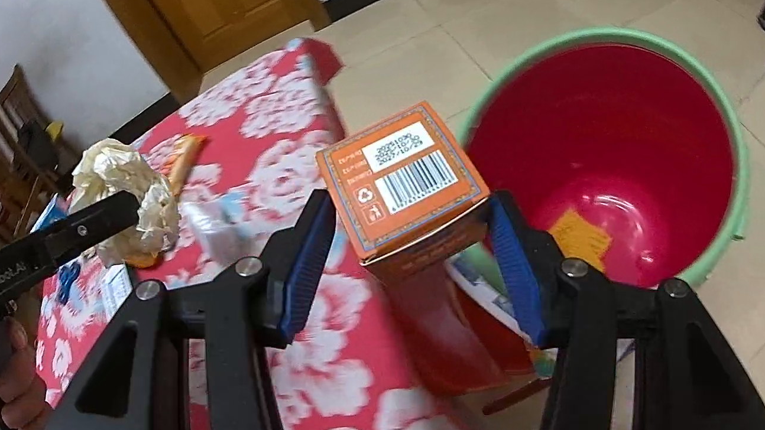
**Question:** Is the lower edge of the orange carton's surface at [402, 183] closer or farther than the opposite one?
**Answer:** Closer.

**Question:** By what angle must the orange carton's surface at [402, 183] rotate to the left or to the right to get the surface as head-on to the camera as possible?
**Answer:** Turn it right by 10 deg.

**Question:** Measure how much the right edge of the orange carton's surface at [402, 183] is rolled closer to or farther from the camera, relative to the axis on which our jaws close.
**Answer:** Closer by 9 deg.

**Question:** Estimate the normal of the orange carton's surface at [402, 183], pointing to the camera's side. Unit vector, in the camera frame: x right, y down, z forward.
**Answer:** x=-0.21, y=-0.32, z=-0.92

